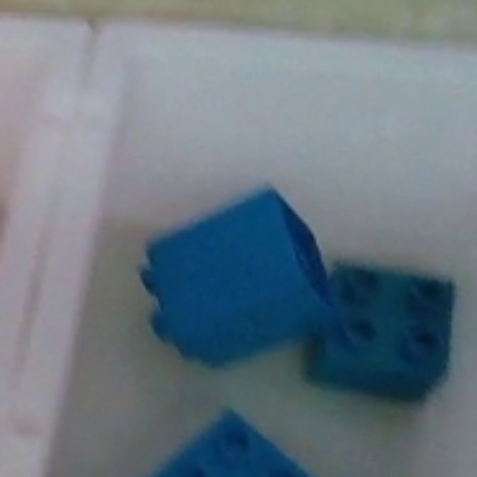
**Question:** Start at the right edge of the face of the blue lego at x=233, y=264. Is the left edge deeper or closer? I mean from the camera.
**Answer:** Deeper

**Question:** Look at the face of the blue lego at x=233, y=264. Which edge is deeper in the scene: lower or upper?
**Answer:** Upper

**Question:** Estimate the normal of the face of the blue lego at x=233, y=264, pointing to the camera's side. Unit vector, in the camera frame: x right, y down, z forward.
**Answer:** (-0.33, -0.39, -0.86)

